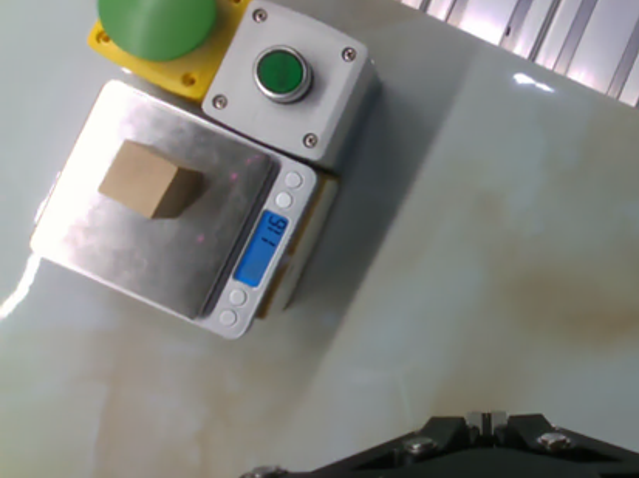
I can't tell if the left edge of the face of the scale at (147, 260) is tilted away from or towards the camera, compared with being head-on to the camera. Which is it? Away from the camera.
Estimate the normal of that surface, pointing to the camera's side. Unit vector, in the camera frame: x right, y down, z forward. x=-0.18, y=-0.01, z=-0.98
